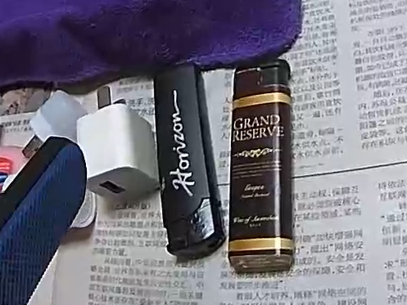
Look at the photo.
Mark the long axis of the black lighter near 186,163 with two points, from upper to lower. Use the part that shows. 178,66 and 197,259
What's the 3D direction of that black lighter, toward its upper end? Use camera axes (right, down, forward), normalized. (-0.09, -0.90, 0.43)
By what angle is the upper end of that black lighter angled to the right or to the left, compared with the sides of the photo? To the left by 6°.
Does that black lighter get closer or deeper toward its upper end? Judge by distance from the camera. Deeper.
